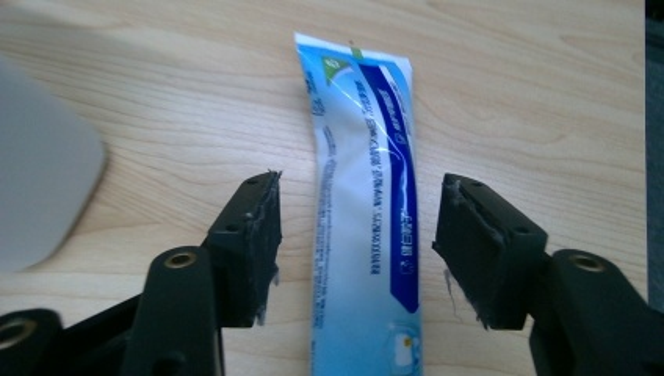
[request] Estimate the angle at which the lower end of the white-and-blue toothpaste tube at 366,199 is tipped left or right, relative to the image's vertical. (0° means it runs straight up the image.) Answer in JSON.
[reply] {"direction": "none", "degrees": 0}
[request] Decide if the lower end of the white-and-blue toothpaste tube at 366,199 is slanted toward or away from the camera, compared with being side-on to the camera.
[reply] toward
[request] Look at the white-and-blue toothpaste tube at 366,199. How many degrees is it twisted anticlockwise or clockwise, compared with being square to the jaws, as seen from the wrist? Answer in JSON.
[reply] {"direction": "clockwise", "degrees": 2}
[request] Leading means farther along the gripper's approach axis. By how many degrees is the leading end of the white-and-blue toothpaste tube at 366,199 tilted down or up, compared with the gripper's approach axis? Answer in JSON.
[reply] {"direction": "up", "degrees": 53}
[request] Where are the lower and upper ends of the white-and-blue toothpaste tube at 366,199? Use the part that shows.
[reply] 367,375 and 365,29
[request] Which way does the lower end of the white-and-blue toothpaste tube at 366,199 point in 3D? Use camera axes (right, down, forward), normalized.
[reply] (-0.03, 0.95, -0.32)
